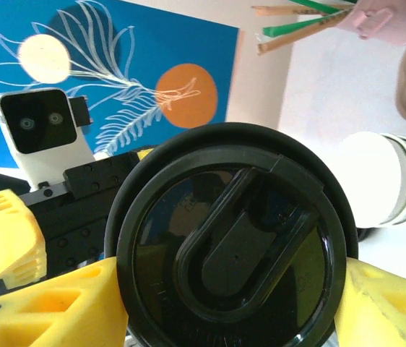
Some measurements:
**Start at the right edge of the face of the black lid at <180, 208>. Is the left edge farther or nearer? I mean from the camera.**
Farther.

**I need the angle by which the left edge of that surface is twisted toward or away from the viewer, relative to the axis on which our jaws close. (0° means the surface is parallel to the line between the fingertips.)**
0 degrees.

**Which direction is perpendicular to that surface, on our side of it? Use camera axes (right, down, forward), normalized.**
[-0.10, -0.03, -0.99]

